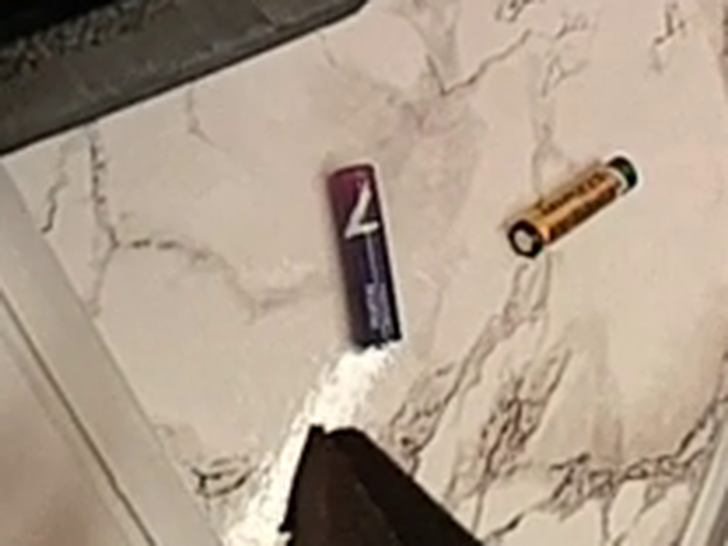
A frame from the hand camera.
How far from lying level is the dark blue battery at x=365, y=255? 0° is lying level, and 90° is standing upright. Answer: 1°
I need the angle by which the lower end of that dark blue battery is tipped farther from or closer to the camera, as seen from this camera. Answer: 8° closer
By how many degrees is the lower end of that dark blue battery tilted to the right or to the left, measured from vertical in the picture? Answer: 10° right
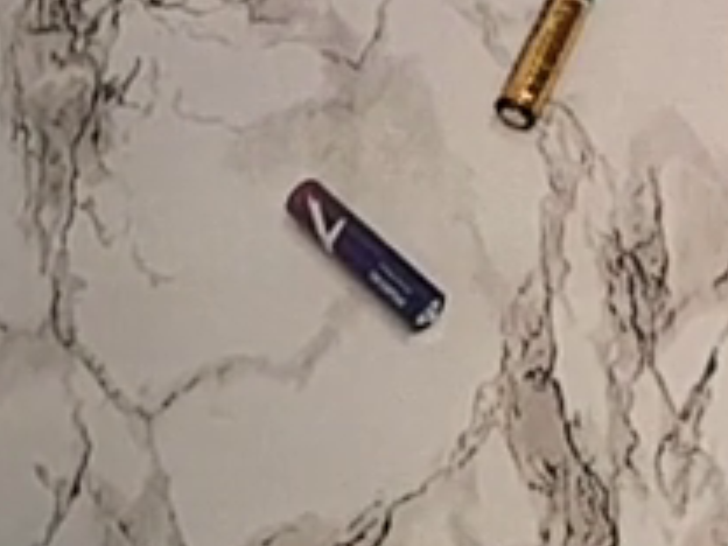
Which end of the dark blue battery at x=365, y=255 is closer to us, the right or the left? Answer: right
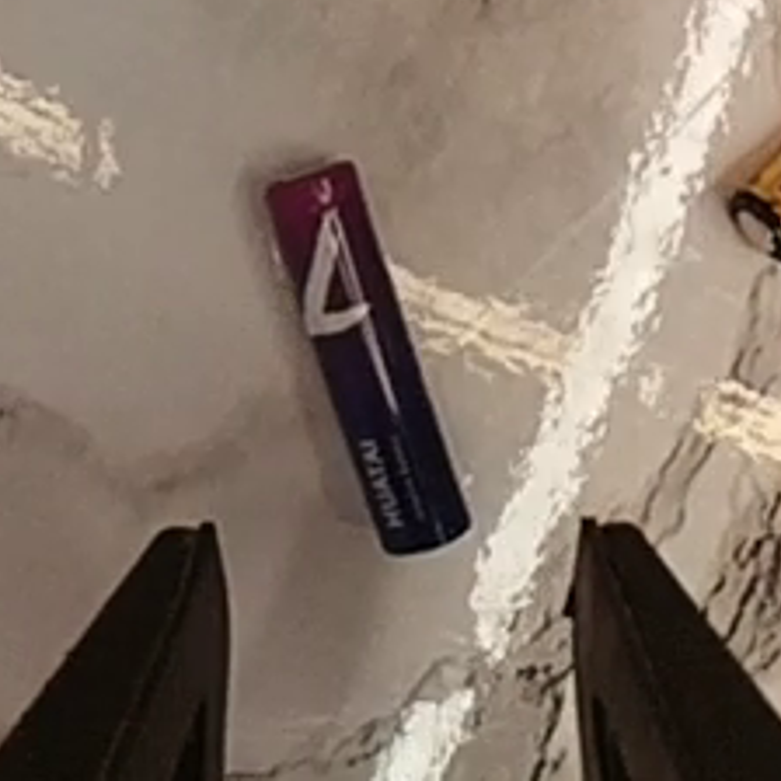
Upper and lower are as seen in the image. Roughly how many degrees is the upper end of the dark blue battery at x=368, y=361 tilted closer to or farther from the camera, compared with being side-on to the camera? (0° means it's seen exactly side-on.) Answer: 14° closer
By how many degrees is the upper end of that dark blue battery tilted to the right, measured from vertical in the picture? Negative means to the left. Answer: -18
